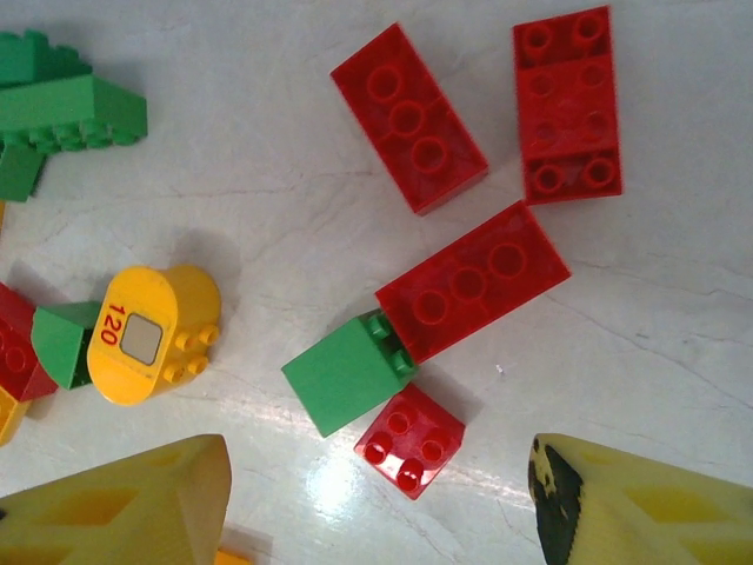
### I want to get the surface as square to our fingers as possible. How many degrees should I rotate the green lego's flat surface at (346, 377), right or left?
Turn it right by 17°

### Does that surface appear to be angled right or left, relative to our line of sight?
Left

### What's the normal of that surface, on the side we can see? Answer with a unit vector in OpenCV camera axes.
[-0.26, 0.04, -0.96]

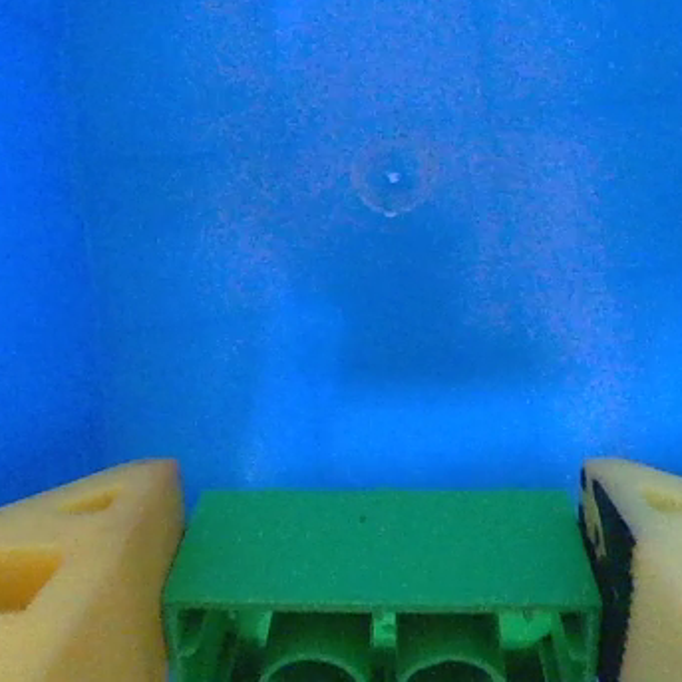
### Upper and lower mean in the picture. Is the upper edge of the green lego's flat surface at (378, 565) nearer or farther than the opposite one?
Farther

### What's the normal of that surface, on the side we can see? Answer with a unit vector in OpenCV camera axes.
[-0.04, -0.85, -0.52]

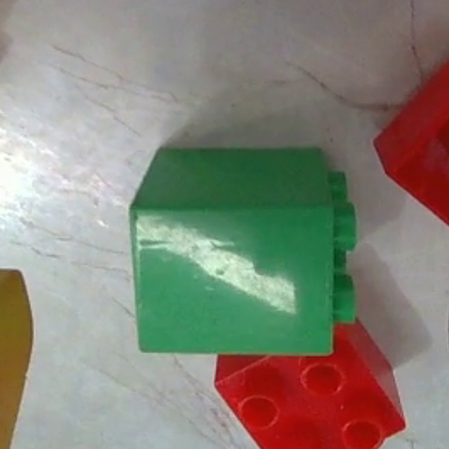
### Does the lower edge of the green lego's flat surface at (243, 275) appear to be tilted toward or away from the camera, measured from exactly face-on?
Away

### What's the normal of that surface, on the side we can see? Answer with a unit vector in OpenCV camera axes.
[-0.07, 0.44, -0.90]

